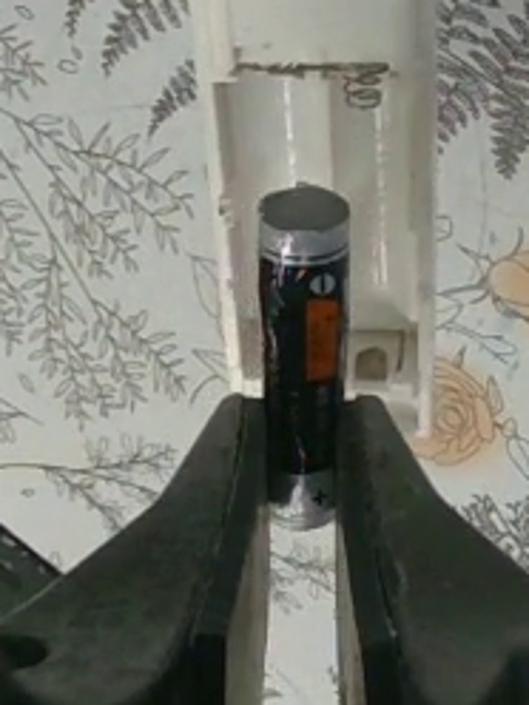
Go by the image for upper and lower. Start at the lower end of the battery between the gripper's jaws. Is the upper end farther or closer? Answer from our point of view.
Closer
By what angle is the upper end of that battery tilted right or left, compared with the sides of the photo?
2 degrees right
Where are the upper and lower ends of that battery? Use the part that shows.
<308, 186> and <299, 527>
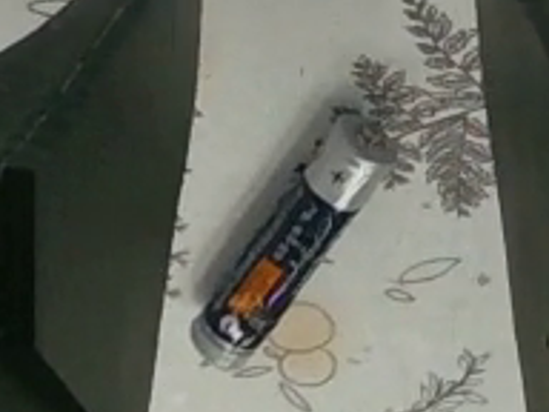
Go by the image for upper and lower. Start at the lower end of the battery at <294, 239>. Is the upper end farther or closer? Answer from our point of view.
Closer
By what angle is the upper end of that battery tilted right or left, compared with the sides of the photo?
35 degrees right
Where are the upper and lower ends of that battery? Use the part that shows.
<375, 124> and <208, 360>
